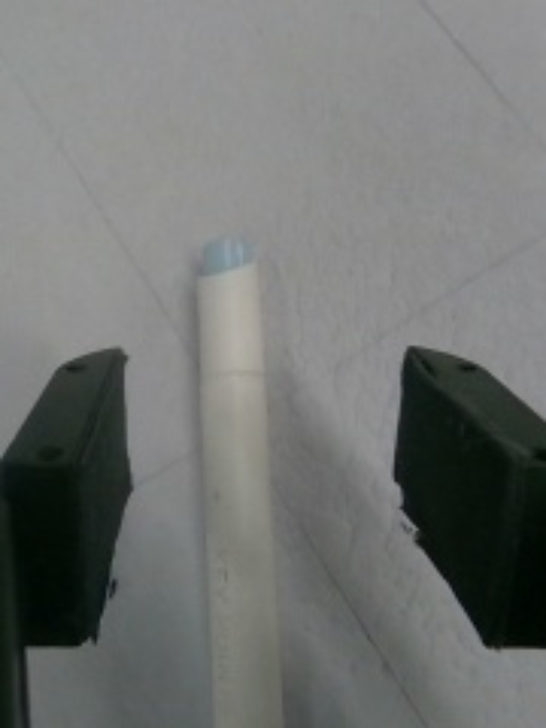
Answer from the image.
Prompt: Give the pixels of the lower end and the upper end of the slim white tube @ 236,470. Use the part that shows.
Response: 249,727 and 225,240

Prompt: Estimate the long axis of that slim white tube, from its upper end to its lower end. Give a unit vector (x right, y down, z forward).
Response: [0.06, 0.98, -0.18]

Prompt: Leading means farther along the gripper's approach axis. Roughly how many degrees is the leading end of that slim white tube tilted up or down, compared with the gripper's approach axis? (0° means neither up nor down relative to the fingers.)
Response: 61 degrees up

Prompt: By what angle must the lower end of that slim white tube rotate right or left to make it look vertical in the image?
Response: turn it 3 degrees left

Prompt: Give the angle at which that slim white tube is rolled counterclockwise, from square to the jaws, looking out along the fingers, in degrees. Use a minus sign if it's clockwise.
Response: 3

